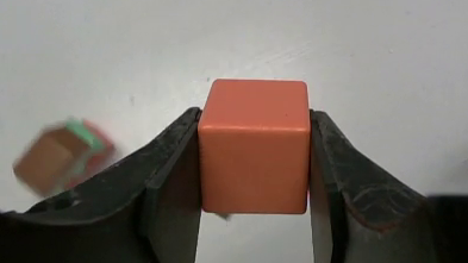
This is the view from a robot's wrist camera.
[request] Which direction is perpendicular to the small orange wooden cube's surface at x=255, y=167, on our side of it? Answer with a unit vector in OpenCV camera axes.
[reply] (-0.10, 0.49, -0.87)
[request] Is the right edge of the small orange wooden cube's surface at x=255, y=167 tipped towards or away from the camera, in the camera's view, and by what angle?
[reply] towards by 4 degrees
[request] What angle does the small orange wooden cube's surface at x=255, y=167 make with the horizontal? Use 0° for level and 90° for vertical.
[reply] 36 degrees
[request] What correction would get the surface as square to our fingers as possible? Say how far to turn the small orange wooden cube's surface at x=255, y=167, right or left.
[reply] turn it right by 1 degree
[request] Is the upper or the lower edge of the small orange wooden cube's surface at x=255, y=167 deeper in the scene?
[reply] lower
